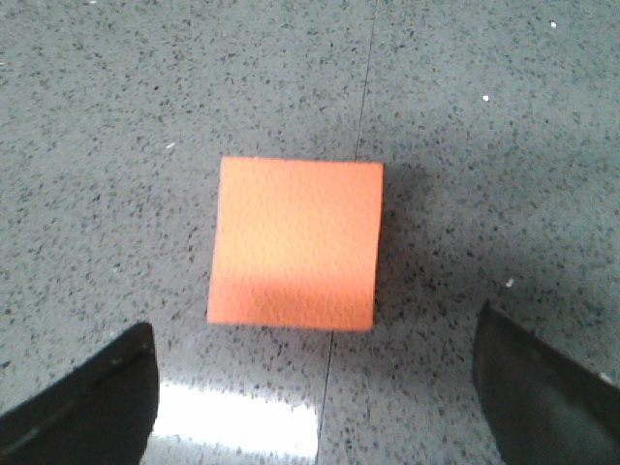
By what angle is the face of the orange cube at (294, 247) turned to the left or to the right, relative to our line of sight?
5° left
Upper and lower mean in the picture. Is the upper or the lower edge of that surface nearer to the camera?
lower
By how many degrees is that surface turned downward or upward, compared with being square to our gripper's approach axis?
32° up
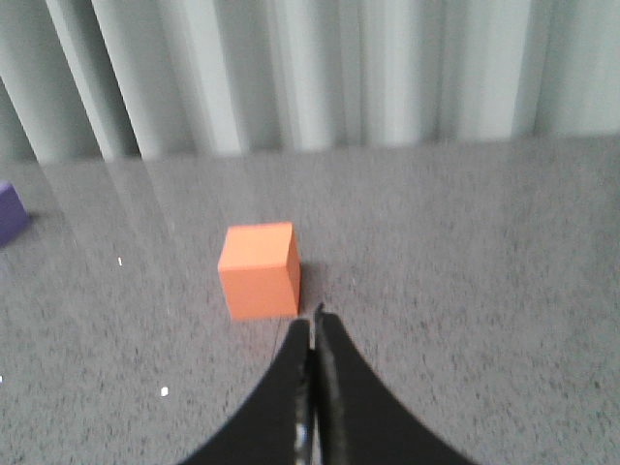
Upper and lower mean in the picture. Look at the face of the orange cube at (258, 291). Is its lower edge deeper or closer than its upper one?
deeper
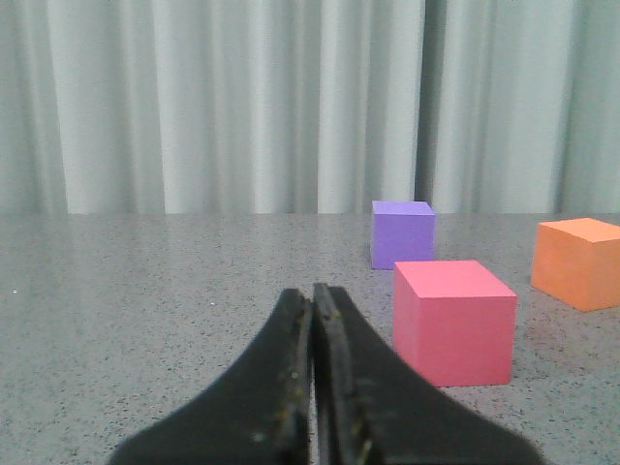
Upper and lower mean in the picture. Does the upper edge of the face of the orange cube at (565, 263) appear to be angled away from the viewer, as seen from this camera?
no
